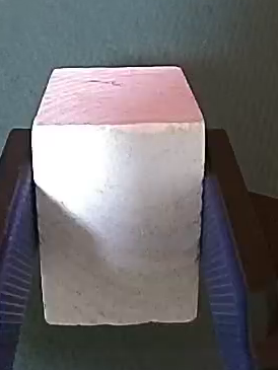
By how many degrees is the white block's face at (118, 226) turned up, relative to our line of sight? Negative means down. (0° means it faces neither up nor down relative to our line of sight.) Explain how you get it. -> Normal (right, down, forward): [0.05, 0.48, -0.88]
Result: -32
